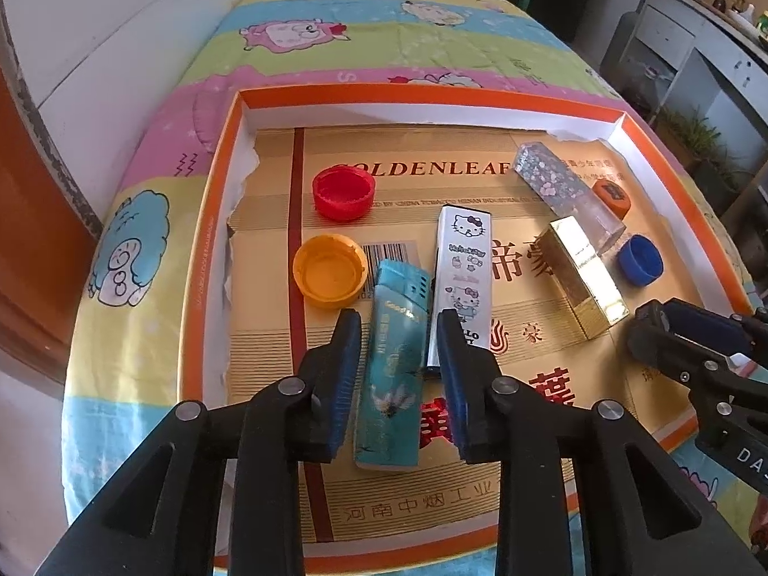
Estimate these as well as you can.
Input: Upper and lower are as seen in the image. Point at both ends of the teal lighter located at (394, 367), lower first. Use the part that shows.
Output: (382, 470) and (406, 262)
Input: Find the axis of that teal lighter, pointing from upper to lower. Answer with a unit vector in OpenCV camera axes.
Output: (-0.13, 0.89, -0.43)
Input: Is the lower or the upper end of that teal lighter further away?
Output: upper
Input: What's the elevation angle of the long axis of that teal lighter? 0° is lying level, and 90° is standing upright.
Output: 3 degrees
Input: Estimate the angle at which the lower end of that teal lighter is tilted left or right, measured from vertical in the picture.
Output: 7 degrees left
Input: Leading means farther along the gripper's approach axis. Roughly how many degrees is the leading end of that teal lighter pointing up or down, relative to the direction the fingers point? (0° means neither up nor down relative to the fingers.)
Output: 39 degrees up
